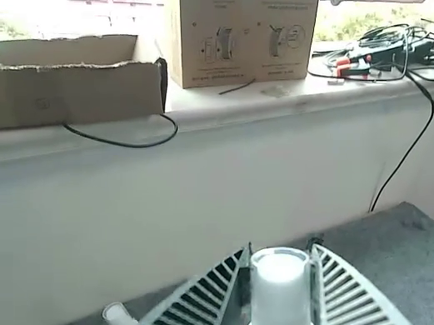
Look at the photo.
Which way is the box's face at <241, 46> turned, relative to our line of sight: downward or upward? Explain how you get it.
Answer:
Normal (right, down, forward): (0.43, 0.43, -0.79)
Result: down
